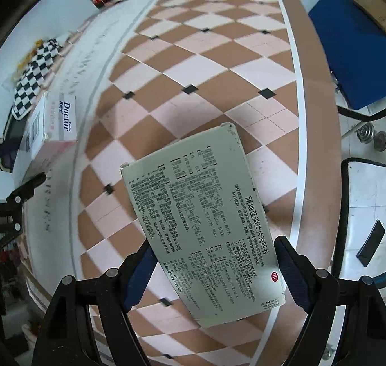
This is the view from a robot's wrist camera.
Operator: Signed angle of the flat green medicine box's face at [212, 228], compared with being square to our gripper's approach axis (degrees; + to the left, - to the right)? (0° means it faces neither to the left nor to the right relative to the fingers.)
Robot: 0
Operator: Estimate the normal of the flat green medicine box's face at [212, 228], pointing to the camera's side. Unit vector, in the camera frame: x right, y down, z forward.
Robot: x=-0.13, y=0.03, z=-0.99
